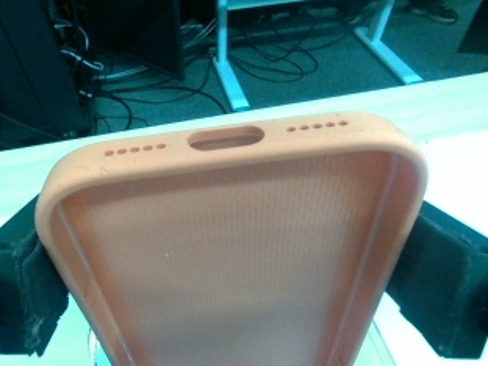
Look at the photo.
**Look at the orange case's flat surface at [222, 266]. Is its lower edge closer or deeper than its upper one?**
deeper

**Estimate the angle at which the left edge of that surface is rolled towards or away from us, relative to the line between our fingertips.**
towards by 3°

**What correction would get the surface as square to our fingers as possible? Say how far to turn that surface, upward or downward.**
turn it up by 16°

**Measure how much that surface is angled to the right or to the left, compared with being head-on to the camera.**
right by 9°

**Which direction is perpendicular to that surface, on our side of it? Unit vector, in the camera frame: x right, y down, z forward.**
(0.17, 0.56, -0.81)

